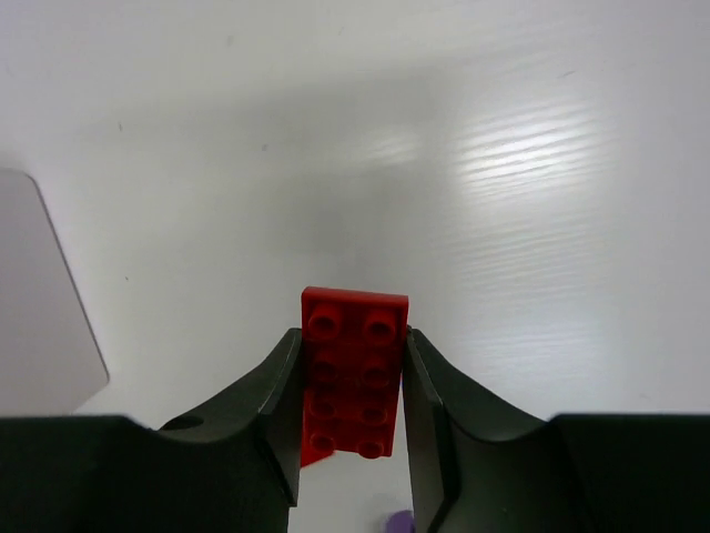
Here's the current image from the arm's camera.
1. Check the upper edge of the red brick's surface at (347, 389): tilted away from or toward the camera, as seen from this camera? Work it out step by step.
Normal (right, down, forward): x=-0.06, y=0.36, z=-0.93
Result: toward
